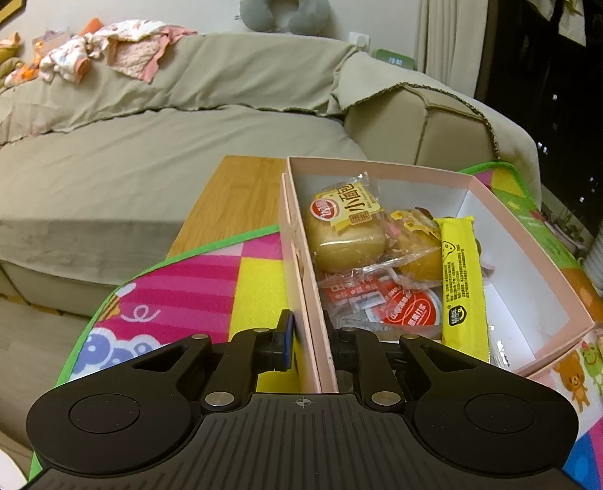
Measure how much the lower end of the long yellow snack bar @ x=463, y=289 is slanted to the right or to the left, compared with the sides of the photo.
4° to the right
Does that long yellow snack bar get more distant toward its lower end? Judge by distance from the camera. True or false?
false
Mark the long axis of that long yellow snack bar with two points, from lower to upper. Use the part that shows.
x=465, y=364 and x=454, y=215
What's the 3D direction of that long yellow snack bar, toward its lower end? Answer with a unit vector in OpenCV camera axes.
(-0.22, 0.78, -0.58)
